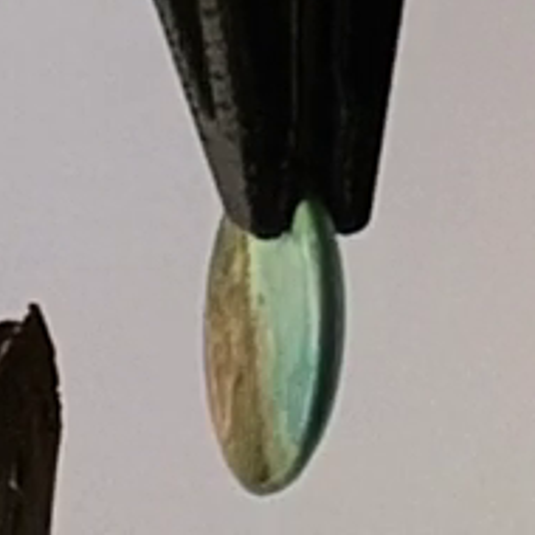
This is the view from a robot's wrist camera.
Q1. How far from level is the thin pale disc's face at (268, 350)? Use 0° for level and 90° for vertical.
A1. 33°

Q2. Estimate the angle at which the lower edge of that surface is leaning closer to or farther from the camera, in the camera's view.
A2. 2° closer

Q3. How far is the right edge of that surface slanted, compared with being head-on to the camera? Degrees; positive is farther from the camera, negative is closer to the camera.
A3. -67

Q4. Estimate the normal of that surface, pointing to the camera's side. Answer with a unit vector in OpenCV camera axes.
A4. [-0.92, -0.05, -0.38]

